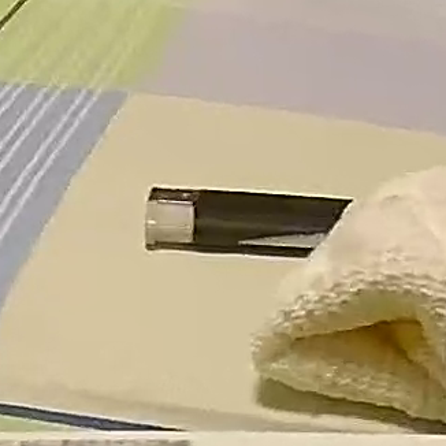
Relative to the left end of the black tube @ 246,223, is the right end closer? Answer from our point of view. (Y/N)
N
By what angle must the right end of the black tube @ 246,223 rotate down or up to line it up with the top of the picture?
turn it 2° up
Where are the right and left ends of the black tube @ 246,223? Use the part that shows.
348,228 and 144,220
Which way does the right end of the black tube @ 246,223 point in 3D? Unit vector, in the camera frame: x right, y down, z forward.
x=0.99, y=0.04, z=0.12
